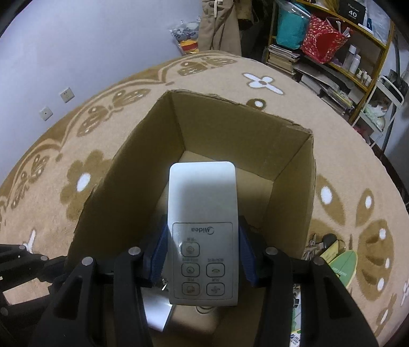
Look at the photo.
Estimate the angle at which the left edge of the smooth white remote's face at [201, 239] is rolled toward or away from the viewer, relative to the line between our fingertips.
away by 3 deg
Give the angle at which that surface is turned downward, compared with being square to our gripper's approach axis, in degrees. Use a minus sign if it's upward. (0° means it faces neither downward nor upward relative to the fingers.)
-34
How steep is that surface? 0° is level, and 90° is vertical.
9 deg
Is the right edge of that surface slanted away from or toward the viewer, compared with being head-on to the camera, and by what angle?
toward by 3 deg
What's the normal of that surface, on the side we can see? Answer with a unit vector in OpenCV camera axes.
x=-0.04, y=-0.35, z=-0.94
